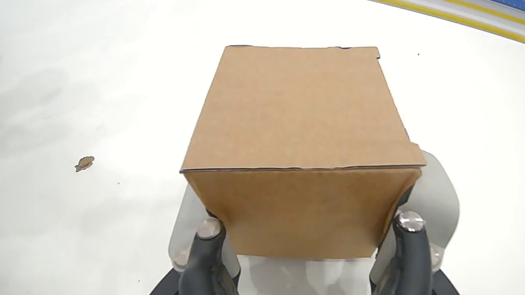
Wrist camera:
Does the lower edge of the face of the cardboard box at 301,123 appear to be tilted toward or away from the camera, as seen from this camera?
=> Toward
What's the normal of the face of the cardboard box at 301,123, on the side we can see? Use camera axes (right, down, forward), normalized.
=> x=-0.15, y=-0.66, z=-0.74
